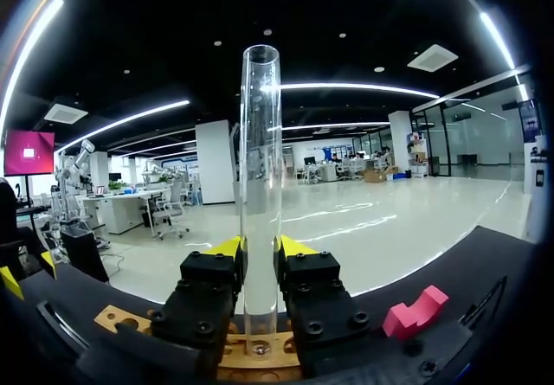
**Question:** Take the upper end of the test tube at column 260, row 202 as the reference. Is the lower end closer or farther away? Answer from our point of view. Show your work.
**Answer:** Ends: lower column 261, row 356; upper column 261, row 45
Axis, upper to lower (right, down, forward): x=0.00, y=1.00, z=0.07
Result: Farther away.

